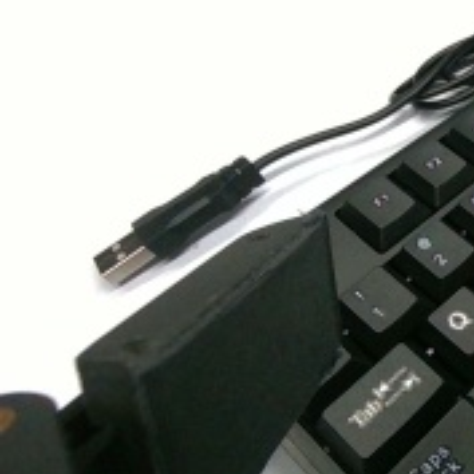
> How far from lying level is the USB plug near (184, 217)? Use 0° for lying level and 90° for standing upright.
6 degrees
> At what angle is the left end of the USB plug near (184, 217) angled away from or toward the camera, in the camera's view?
1 degree toward the camera
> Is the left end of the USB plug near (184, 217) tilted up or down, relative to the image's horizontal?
Down
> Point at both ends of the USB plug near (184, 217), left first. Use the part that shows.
(105, 275) and (255, 166)
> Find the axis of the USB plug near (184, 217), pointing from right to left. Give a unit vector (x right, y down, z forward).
(-0.75, 0.66, -0.05)
